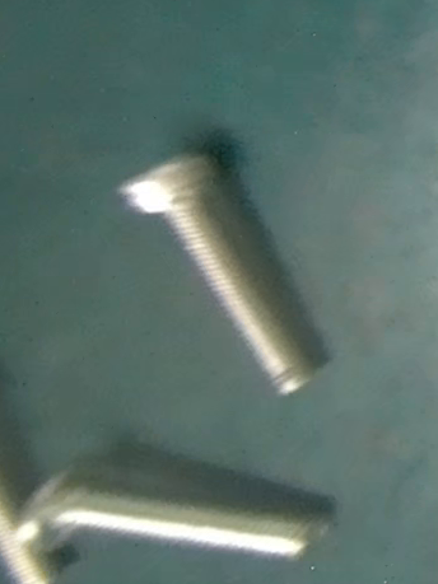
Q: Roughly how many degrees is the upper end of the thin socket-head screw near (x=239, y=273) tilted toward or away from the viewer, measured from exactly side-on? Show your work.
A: Ends: upper (x=169, y=160); lower (x=307, y=381)
Axis, lower to upper (right, down, forward): (-0.48, -0.85, -0.21)
Result: toward the viewer by 12 degrees
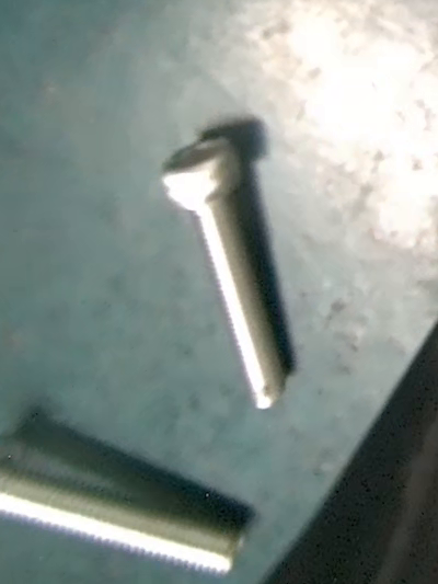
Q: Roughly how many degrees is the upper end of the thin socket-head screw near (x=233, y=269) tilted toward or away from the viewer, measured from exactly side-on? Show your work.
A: Ends: upper (x=193, y=143); lower (x=275, y=403)
Axis, lower to upper (right, down, forward): (-0.34, -0.81, -0.48)
Result: toward the viewer by 29 degrees
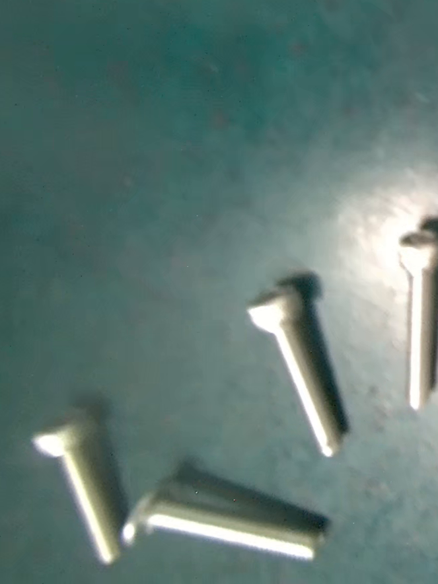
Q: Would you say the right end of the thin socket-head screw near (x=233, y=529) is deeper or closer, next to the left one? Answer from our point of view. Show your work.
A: Ends: right (x=319, y=549); left (x=135, y=506)
Axis, left to right (right, down, forward): (0.82, 0.36, -0.45)
Result: closer
